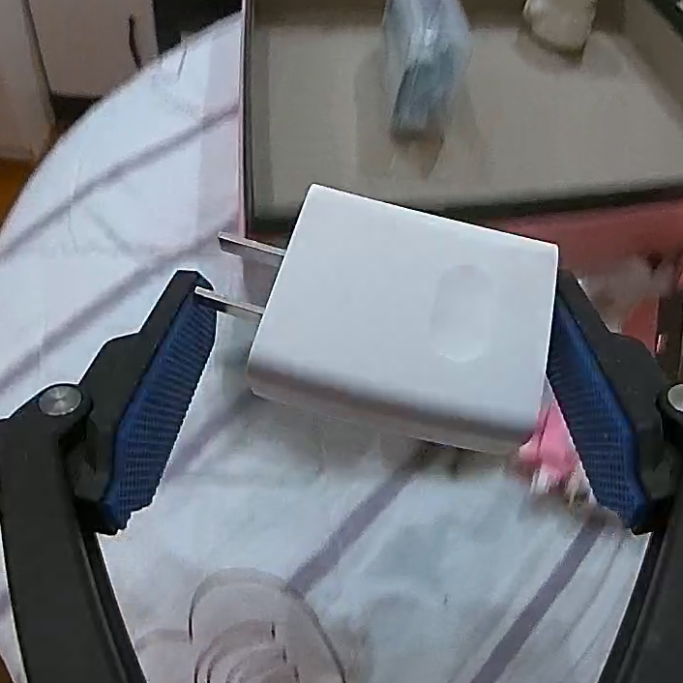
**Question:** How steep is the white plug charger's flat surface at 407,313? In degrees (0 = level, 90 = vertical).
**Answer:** 11°

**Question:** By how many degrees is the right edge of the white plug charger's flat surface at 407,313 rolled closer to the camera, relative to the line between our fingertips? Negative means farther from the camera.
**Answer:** -3

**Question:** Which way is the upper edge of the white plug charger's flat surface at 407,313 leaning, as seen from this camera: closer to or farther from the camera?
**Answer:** Farther

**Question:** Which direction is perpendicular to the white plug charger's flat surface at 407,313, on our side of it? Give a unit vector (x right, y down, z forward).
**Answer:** (0.03, -0.30, -0.95)

